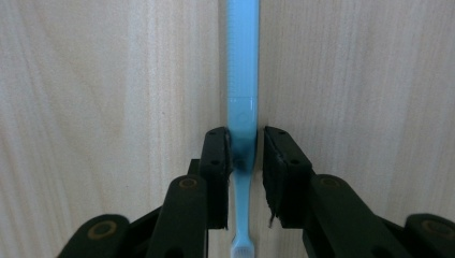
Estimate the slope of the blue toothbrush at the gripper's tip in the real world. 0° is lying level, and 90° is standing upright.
0°
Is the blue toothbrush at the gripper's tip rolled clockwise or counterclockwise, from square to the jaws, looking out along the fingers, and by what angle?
counterclockwise by 1°
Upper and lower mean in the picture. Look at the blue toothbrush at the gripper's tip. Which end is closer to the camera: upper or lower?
upper
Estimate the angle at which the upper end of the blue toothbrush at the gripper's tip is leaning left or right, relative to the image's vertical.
0°
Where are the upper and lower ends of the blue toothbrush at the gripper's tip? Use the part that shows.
(x=244, y=0) and (x=242, y=257)
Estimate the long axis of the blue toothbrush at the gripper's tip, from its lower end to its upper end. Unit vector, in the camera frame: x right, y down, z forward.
(-0.01, -0.97, -0.26)
